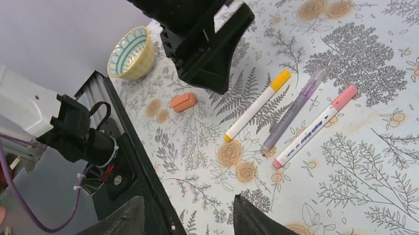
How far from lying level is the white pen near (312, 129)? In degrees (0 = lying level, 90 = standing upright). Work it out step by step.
Ends: lower (274, 167); upper (355, 86)
Axis, upper to lower (right, down, forward): x=-0.67, y=0.74, z=0.02
Up: x=-0.54, y=-0.48, z=-0.69
Result: 0 degrees
